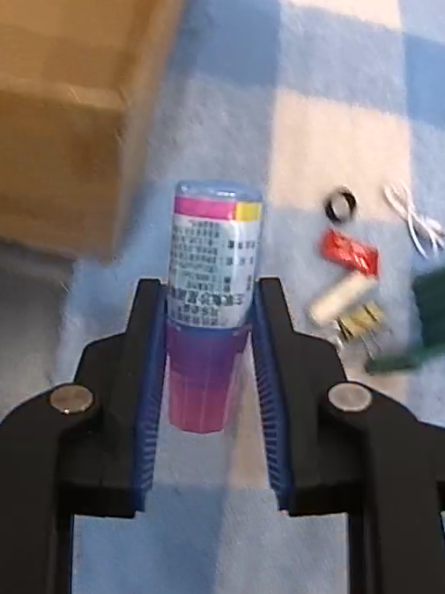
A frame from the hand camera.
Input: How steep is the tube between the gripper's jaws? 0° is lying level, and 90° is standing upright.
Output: 33 degrees.
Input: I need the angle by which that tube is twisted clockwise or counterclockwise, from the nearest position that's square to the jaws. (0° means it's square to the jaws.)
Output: 4 degrees clockwise.
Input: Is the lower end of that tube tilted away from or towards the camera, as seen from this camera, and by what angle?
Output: 27 degrees away from the camera.
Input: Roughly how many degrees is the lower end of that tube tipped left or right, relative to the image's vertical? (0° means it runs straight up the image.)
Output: 5 degrees left.
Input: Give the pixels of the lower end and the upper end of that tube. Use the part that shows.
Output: (195, 433) and (217, 182)
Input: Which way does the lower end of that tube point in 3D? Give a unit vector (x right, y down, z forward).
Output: [-0.09, 0.91, 0.41]
